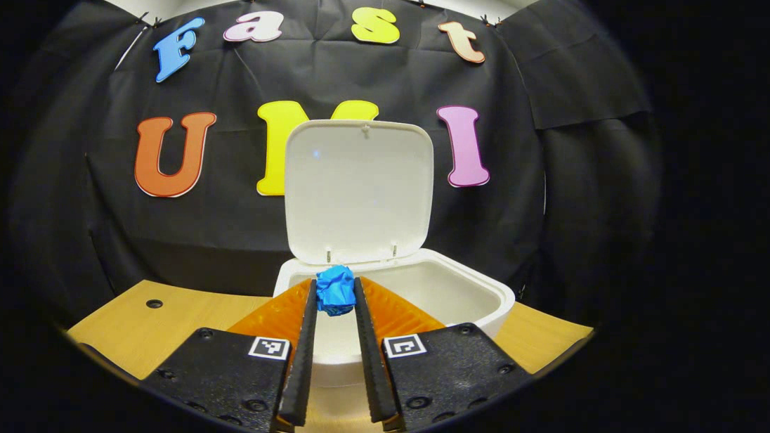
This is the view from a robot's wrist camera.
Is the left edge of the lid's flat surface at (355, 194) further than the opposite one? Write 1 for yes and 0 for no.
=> 0
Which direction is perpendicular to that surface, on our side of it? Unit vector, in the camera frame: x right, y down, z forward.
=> (0.33, 0.24, -0.92)
